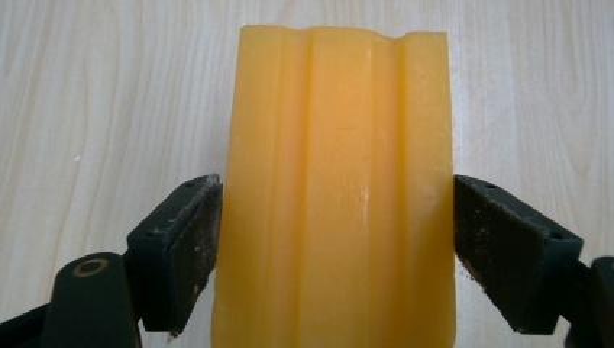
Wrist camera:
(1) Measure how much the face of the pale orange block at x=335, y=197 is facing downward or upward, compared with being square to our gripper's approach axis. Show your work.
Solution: Normal (right, down, forward): (0.02, -0.17, -0.99)
Fingers: (0.00, -0.32, 0.95)
Result: Up by 28 degrees.
